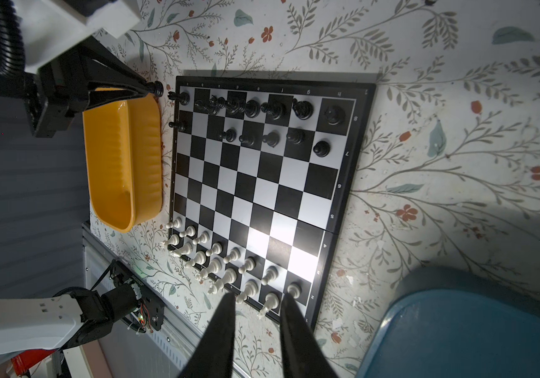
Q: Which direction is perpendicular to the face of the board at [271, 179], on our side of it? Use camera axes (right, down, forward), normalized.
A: x=-0.48, y=0.15, z=-0.86
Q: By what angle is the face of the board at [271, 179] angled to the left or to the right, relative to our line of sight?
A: 29 deg to the left
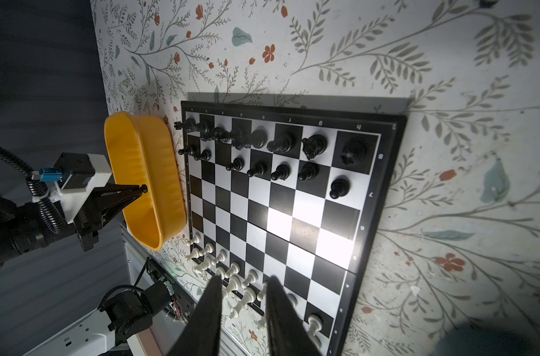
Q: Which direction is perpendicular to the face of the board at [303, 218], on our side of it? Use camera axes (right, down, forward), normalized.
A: x=-0.53, y=0.26, z=-0.81
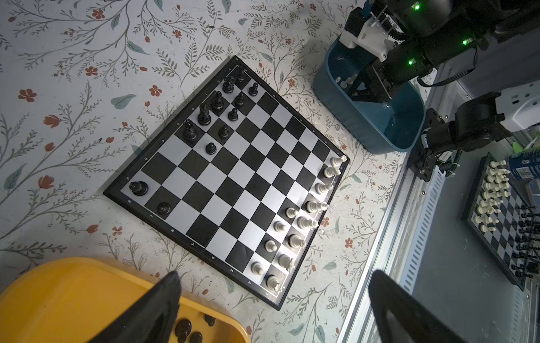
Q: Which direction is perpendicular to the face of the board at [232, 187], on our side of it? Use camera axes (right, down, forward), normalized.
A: x=0.32, y=-0.19, z=-0.93
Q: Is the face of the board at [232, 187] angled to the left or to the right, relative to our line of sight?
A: to the right
